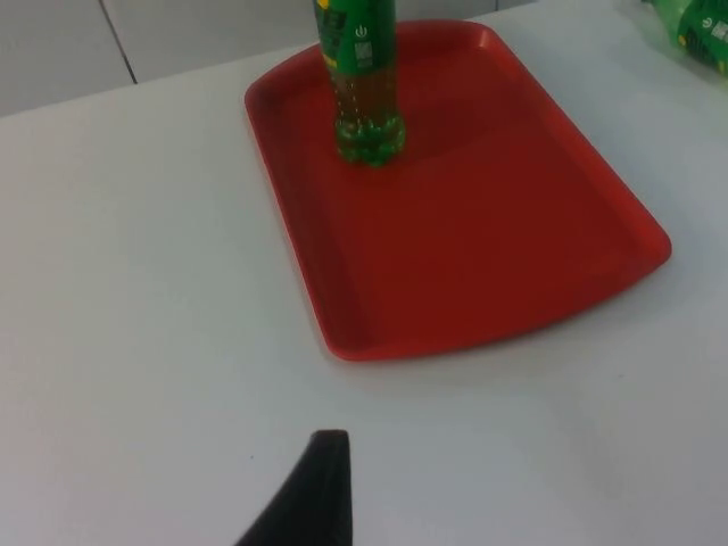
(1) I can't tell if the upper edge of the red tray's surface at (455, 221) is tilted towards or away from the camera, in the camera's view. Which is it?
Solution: Away.
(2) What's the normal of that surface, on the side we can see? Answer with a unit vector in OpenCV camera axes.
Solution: [-0.10, -0.65, -0.76]
